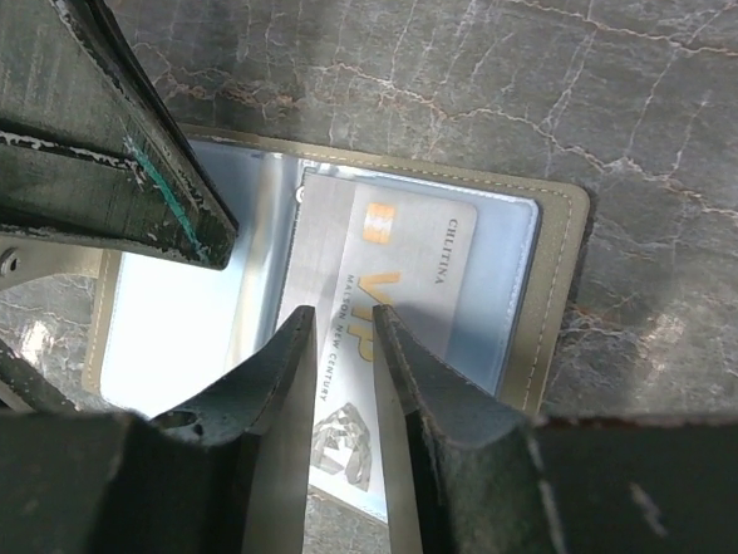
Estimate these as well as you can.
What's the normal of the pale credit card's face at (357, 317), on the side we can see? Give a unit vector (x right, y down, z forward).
[-0.30, 0.02, -0.96]
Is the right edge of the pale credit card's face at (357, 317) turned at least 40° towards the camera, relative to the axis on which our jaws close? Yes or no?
No
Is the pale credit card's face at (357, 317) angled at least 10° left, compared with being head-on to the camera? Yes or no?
Yes
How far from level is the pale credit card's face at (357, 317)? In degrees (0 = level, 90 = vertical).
5°
